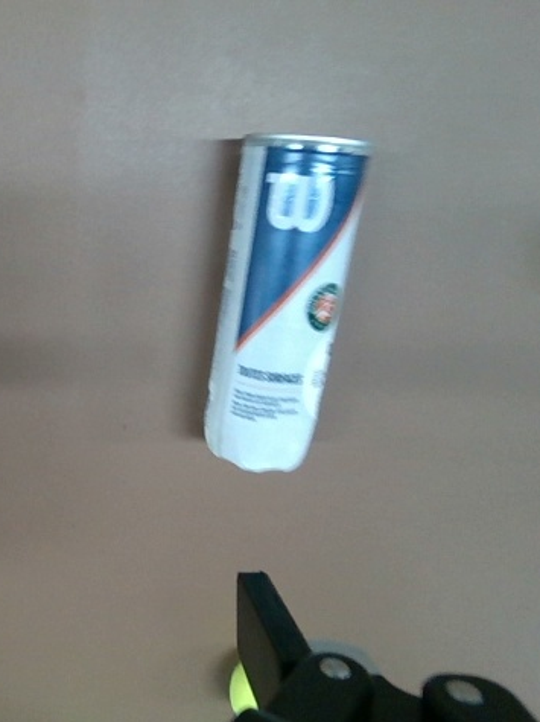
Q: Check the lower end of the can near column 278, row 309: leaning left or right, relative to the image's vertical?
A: left
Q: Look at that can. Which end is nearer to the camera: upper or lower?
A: the upper end
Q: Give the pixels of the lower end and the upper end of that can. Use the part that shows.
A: column 246, row 469 and column 313, row 135
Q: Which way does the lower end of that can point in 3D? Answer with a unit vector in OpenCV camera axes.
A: [-0.18, 0.94, 0.28]
